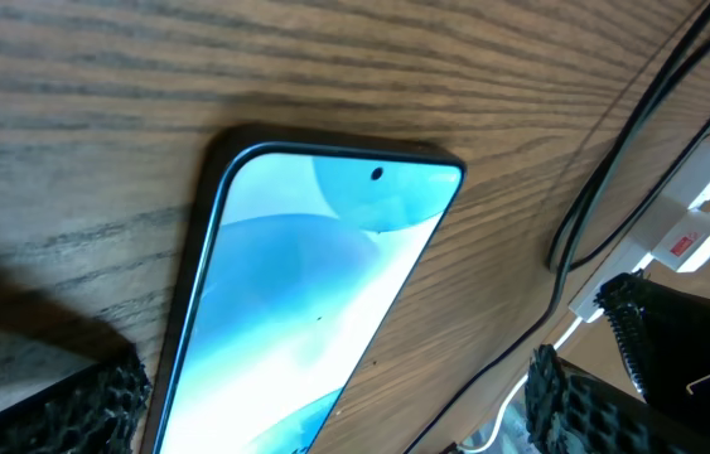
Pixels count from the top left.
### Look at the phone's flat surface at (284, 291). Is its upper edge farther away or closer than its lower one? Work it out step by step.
Normal (right, down, forward): (0.57, 0.58, -0.58)
Result: closer

